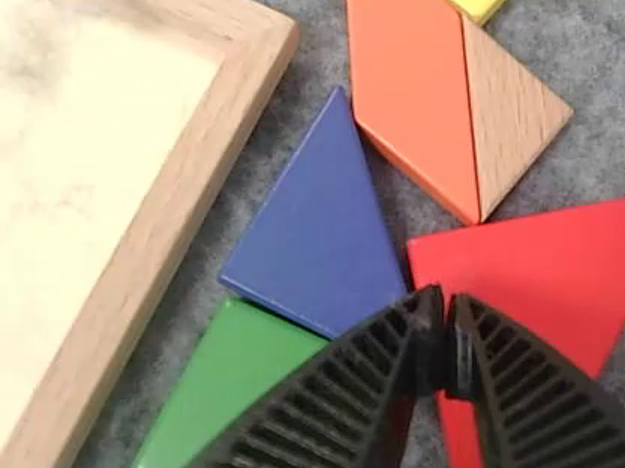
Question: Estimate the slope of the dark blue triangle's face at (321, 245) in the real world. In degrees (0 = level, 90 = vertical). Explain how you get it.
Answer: Normal (right, down, forward): [-0.04, -0.19, -0.98]
Up: [-0.05, -0.19, -0.98]
Result: 1°

